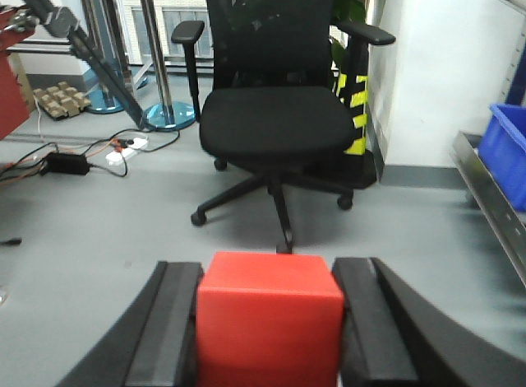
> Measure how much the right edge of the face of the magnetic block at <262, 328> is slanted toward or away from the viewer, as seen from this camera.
0°
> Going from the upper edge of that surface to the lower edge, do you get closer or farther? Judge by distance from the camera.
farther
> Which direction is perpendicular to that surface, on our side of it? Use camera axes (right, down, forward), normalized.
[0.00, 0.28, -0.96]
